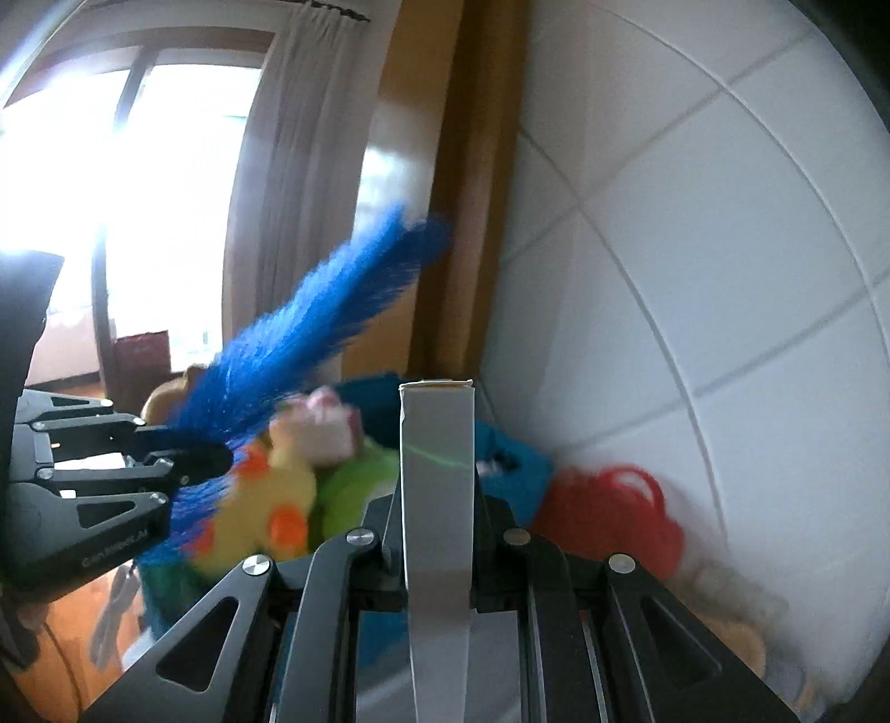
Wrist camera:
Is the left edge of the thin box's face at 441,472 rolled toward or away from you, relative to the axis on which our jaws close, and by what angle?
Toward by 3 degrees
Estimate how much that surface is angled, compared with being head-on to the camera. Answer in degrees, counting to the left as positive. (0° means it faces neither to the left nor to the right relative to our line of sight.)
-4
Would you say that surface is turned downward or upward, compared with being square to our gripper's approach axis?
Up
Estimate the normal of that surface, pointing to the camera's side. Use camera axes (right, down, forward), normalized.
[0.08, -0.22, -0.97]
